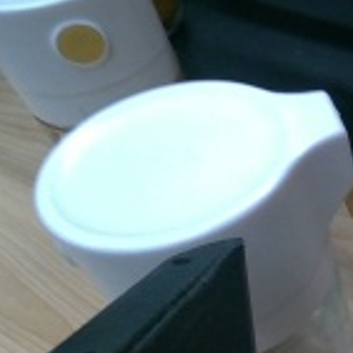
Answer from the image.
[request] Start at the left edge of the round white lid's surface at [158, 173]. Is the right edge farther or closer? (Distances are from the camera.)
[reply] Closer.
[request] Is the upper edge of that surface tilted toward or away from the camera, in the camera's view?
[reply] Away.
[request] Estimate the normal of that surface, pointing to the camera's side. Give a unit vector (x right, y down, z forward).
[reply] (-0.35, -0.71, -0.62)
